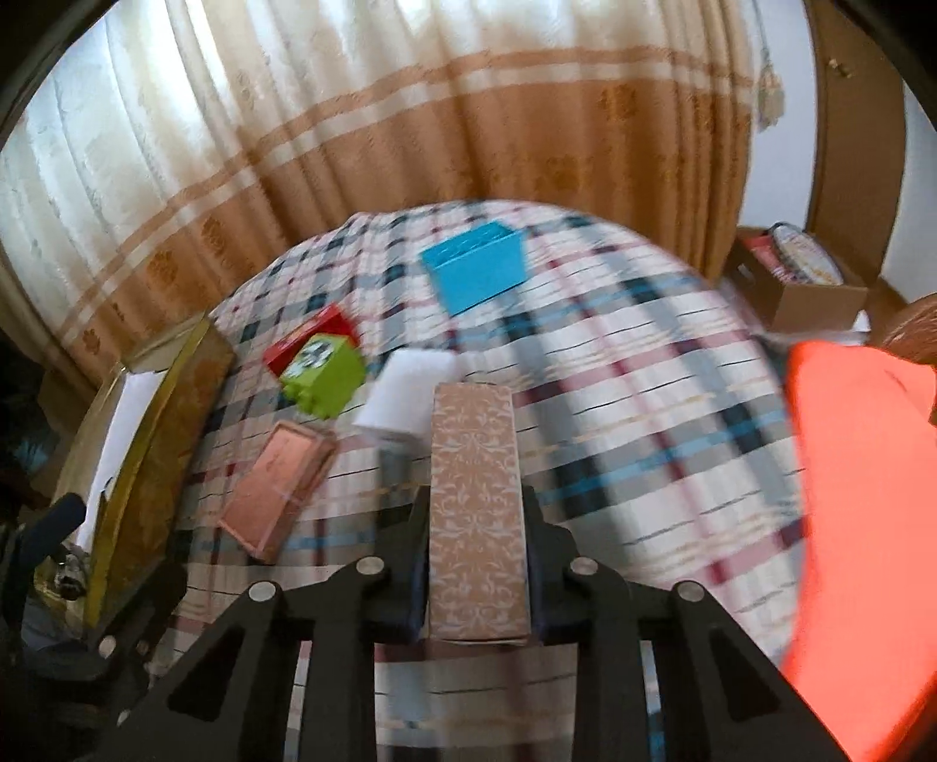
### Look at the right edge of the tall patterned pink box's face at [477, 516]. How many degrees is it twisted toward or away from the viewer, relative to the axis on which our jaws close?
2 degrees away.

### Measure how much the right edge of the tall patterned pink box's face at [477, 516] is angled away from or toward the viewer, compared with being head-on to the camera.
3 degrees away.

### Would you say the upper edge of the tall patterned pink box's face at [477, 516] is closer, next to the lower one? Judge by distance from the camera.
No.

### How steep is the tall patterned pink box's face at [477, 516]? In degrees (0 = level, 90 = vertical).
18 degrees.

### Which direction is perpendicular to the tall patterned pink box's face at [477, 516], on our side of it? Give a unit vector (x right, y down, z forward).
[0.04, -0.64, -0.77]

